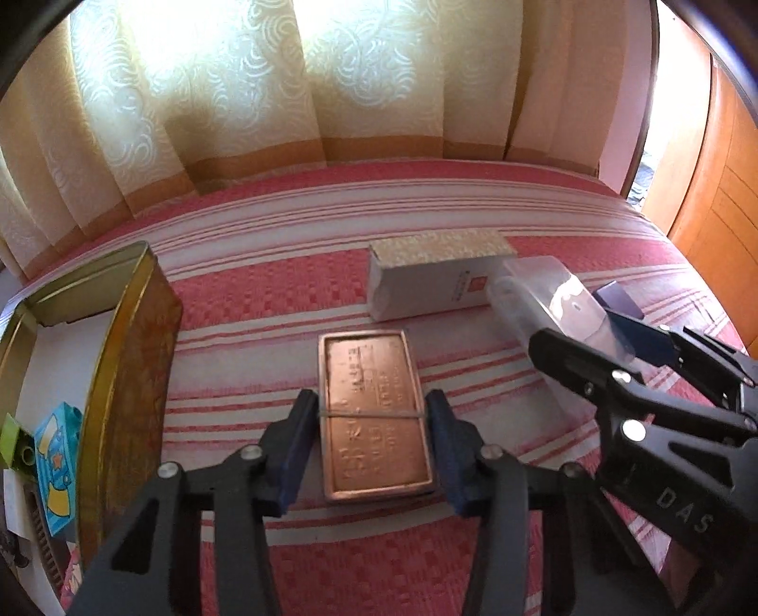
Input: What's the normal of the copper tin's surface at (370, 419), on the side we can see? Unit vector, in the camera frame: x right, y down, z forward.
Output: x=0.03, y=-0.66, z=-0.75
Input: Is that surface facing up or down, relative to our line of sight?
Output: up
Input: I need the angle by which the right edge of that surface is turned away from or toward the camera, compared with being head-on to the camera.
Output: 0°
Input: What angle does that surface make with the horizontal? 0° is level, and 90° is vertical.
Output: 1°
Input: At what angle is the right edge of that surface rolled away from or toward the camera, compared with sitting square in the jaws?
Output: 0°
